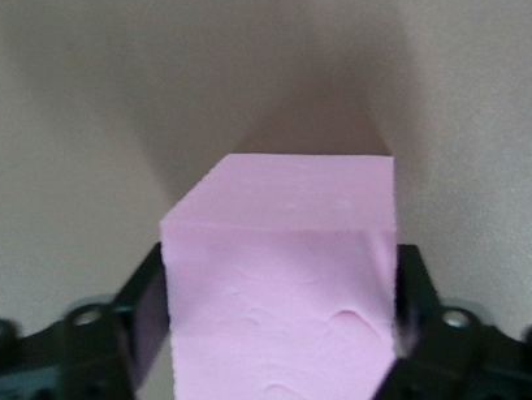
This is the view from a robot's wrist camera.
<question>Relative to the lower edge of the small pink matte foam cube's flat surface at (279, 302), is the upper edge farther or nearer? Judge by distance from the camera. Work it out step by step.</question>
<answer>Normal (right, down, forward): (-0.20, 0.38, -0.90)
Result: nearer</answer>
